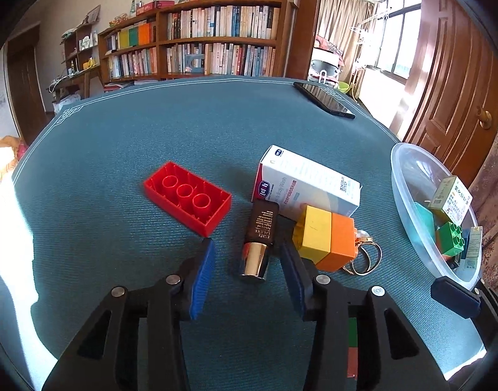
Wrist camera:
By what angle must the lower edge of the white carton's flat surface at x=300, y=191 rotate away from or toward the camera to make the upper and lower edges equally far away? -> Turn it toward the camera by 40°
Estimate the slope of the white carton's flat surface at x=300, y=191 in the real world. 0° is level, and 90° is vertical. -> 87°
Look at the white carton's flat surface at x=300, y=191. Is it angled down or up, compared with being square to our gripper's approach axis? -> Down
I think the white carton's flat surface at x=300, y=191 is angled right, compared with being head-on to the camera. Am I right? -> No
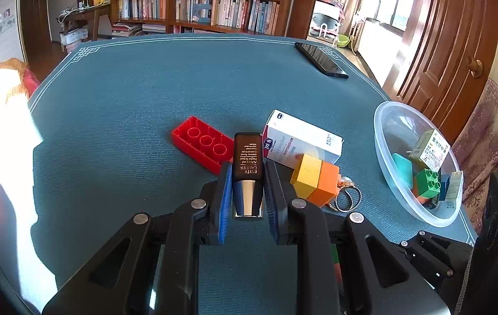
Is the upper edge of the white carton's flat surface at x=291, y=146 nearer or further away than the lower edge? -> Nearer
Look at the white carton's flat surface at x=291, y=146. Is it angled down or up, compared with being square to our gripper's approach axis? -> Down
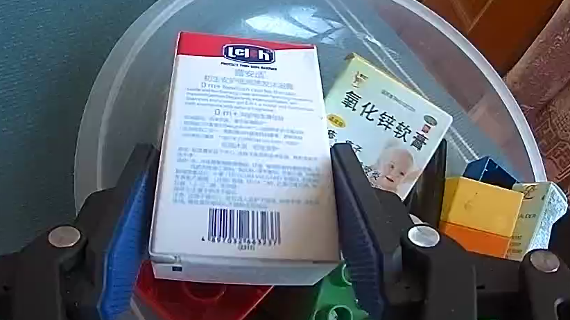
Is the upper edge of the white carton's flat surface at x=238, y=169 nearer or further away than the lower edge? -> Further away
